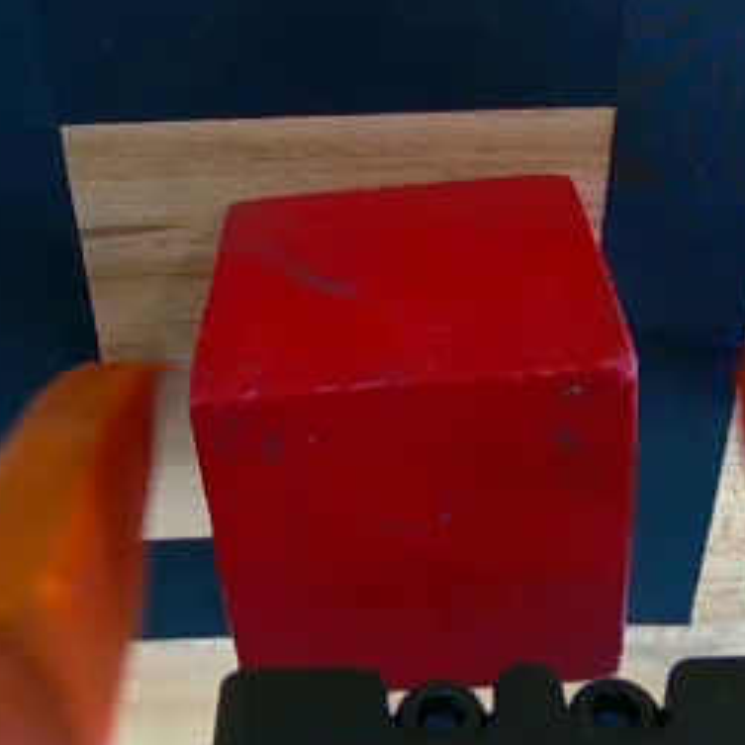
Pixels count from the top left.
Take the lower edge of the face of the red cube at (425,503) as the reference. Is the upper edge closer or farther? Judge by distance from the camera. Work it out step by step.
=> Normal (right, down, forward): (0.05, 0.52, -0.85)
Result: closer
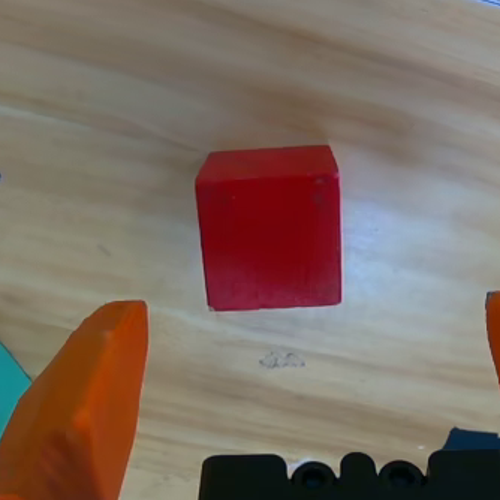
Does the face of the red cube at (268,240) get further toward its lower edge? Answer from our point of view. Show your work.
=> Normal (right, down, forward): (-0.04, 0.33, -0.94)
Result: yes
